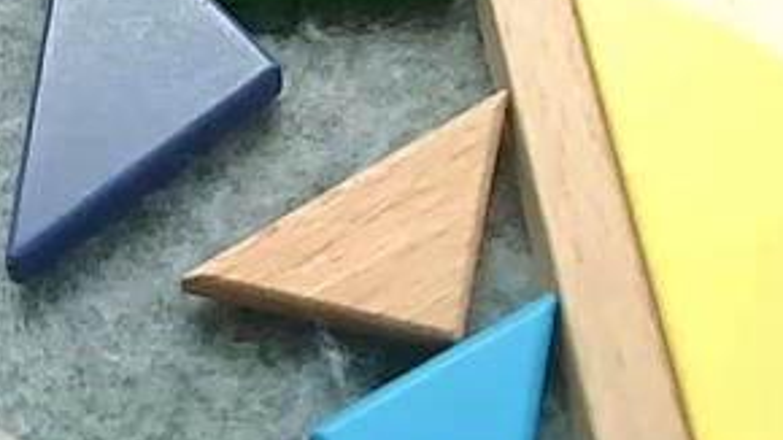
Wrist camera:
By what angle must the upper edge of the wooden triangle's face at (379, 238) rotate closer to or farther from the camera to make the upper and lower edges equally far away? turn it closer to the camera by 20 deg
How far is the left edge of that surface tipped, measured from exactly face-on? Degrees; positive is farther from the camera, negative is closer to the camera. -5
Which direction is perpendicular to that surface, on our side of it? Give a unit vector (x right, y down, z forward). x=0.08, y=-0.35, z=-0.93
